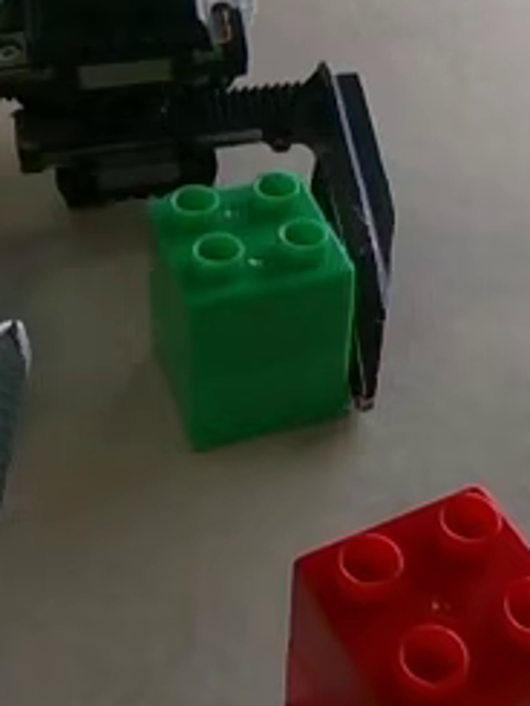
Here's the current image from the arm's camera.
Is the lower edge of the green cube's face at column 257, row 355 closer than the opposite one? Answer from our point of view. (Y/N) N
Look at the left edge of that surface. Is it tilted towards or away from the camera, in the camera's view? Towards the camera.
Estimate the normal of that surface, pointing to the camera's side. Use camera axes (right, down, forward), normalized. [0.29, 0.63, -0.72]
